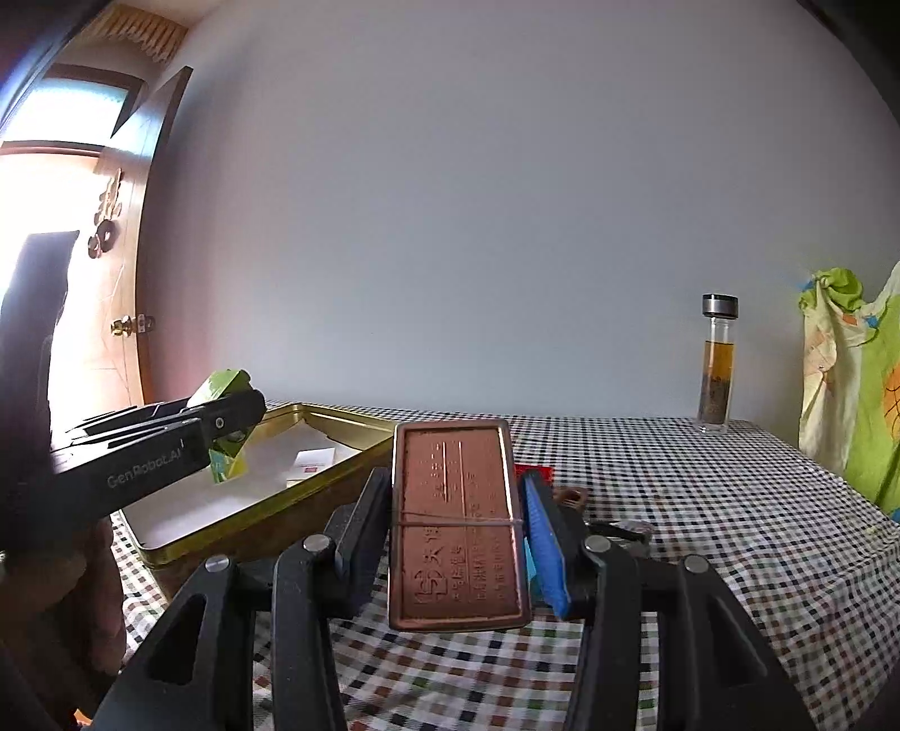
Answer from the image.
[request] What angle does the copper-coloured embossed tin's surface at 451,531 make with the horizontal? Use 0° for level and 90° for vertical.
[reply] 37°.
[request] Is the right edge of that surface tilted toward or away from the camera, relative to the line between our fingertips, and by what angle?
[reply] 1° toward.
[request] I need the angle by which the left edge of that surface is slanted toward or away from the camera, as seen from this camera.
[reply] 1° away.
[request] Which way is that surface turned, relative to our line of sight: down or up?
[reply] Up.
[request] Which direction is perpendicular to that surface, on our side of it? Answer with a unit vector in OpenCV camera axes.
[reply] (-0.02, -0.71, -0.71)
